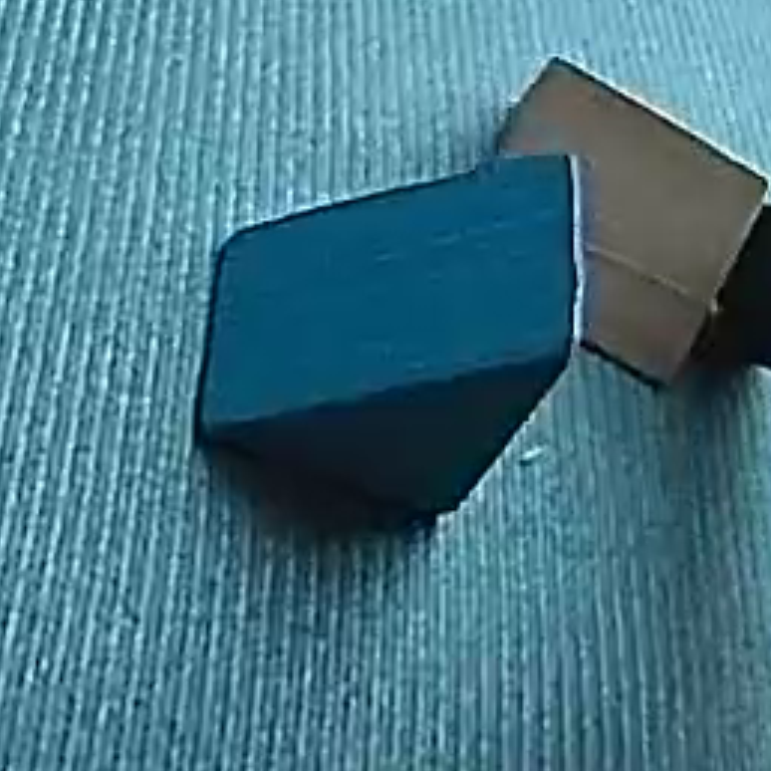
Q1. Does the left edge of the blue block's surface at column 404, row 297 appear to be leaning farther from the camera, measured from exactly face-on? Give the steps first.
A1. Normal (right, down, forward): (-0.36, -0.65, -0.67)
Result: yes

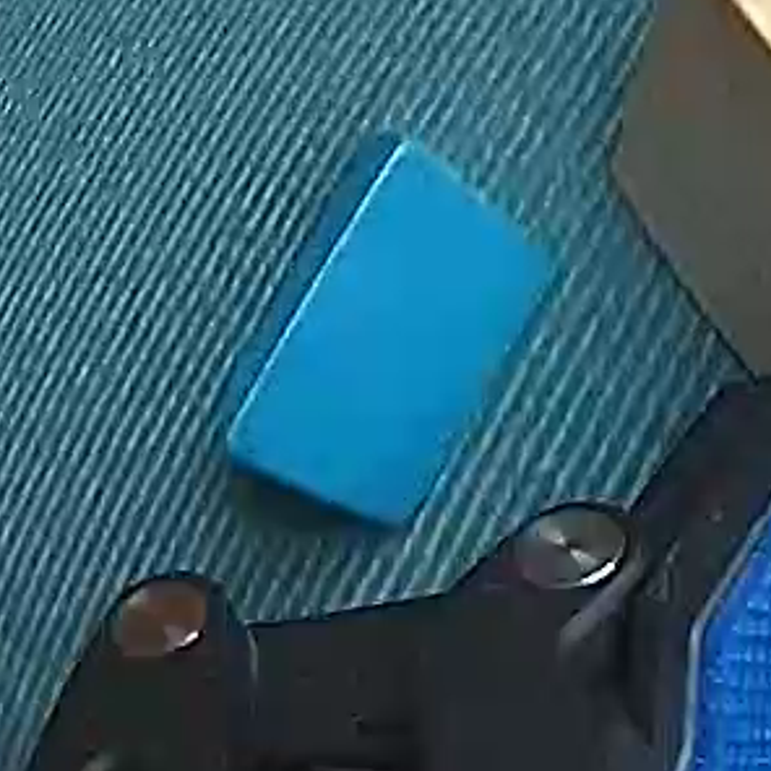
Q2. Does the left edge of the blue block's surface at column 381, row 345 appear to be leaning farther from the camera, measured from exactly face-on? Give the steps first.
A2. Normal (right, down, forward): (0.62, 0.48, -0.62)
Result: no

